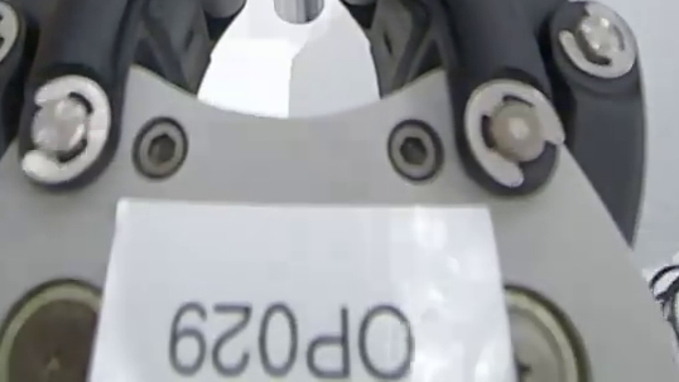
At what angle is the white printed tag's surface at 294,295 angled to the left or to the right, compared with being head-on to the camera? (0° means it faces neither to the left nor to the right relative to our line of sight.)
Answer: right by 2 deg
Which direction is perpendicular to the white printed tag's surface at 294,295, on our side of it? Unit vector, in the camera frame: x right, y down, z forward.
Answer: x=0.10, y=-0.24, z=-0.97
